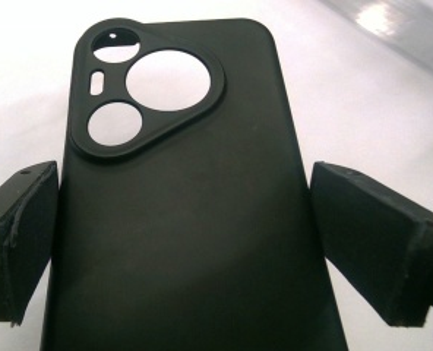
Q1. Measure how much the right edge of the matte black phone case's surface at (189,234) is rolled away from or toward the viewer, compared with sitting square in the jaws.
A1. Toward by 3°

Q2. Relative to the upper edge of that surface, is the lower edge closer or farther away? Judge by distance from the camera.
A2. Closer

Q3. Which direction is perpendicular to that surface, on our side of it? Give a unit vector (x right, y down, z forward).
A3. x=0.13, y=-0.38, z=-0.92

